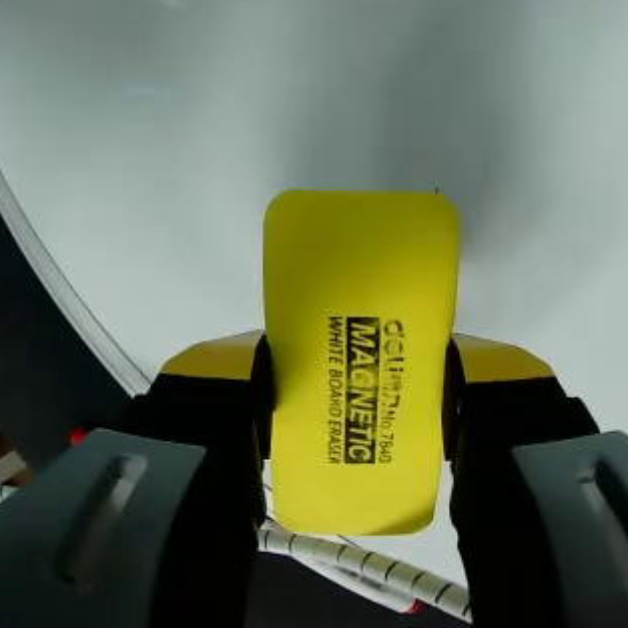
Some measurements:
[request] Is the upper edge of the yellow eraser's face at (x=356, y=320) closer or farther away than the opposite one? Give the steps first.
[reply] Normal (right, down, forward): (-0.08, 0.16, -0.98)
Result: Closer.
